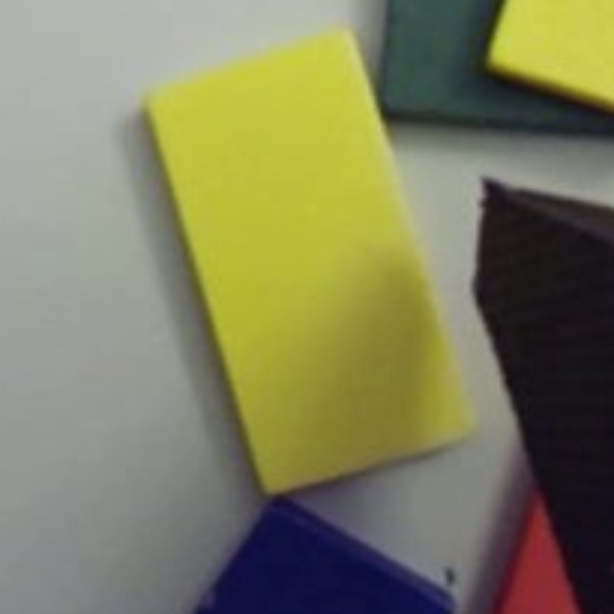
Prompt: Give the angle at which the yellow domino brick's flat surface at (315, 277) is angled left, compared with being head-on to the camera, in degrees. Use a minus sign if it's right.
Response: 1

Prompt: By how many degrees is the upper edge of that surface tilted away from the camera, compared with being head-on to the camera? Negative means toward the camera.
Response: -2

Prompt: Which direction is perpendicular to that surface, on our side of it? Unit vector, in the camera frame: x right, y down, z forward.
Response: x=-0.03, y=0.06, z=-1.00

